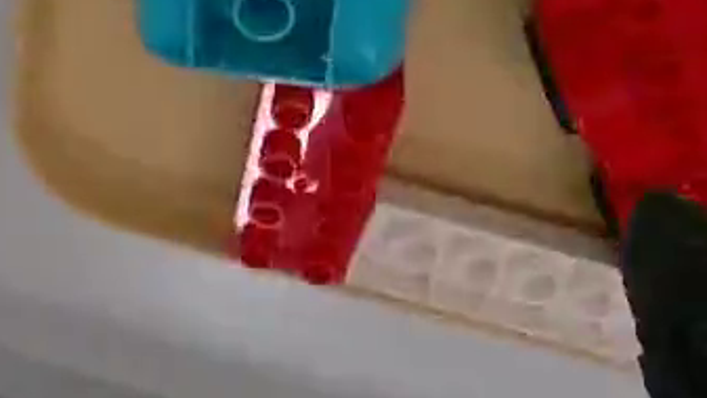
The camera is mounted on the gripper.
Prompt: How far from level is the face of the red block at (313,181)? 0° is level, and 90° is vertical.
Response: 4°

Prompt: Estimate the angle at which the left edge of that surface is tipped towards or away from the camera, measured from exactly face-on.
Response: 5° away from the camera

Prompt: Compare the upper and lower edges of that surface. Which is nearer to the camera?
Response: the upper edge

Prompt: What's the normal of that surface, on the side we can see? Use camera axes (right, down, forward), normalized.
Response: x=-0.02, y=0.68, z=-0.74

